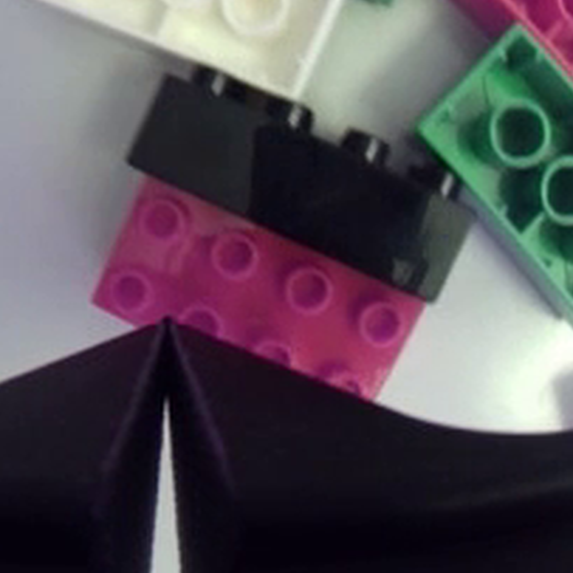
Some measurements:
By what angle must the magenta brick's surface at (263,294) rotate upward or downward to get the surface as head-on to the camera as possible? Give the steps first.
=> Normal (right, down, forward): (-0.06, 0.15, -0.99)
Result: turn it 10° up
